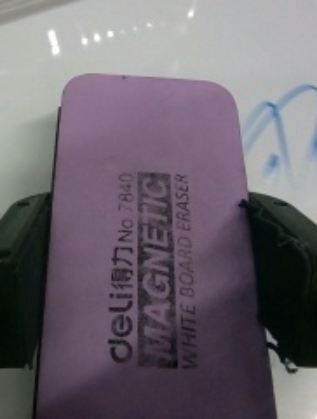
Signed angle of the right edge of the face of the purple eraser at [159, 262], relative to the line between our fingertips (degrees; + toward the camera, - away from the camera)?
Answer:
-3
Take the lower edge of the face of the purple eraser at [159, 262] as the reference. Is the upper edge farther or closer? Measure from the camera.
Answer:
Farther
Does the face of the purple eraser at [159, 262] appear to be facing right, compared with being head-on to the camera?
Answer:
Yes
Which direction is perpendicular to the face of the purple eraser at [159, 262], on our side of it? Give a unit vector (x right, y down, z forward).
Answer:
x=0.17, y=-0.37, z=-0.91
